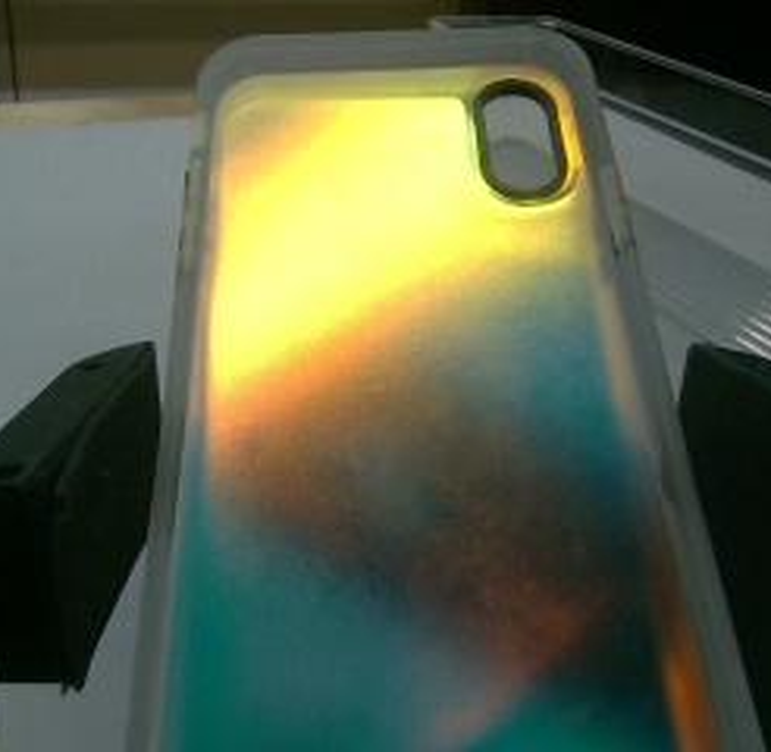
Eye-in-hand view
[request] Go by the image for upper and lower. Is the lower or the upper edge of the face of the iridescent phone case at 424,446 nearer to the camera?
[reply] lower
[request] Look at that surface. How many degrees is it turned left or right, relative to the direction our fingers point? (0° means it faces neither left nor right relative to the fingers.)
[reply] left by 2°
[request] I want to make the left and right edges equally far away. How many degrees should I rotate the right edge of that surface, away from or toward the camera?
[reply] turn it toward the camera by 5°
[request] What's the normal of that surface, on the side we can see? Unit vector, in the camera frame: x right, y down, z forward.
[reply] [0.03, -0.45, -0.89]
